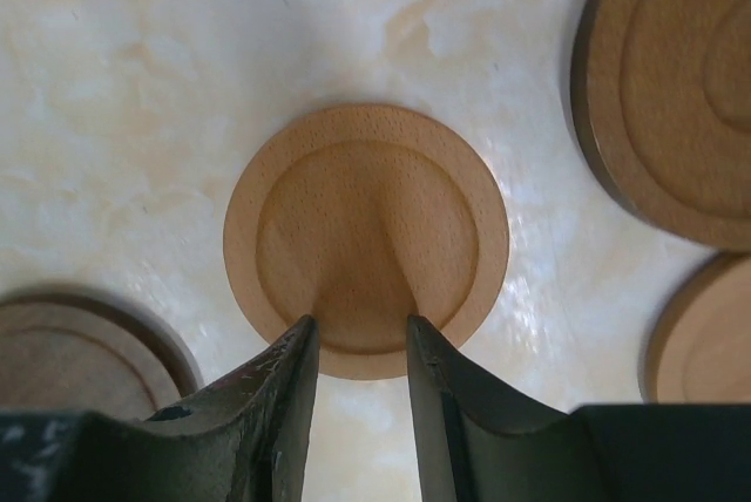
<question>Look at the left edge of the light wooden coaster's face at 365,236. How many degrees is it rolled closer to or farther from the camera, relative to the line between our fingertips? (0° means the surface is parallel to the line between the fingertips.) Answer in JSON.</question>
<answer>{"direction": "farther", "degrees": 1}</answer>
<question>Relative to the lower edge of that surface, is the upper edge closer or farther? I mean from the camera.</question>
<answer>Closer.</answer>
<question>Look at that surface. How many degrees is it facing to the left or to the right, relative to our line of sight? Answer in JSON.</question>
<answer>{"direction": "left", "degrees": 1}</answer>
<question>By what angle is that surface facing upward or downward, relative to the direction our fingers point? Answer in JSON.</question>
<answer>{"direction": "up", "degrees": 32}</answer>
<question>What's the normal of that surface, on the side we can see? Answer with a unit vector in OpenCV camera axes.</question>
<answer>x=0.00, y=0.28, z=-0.96</answer>
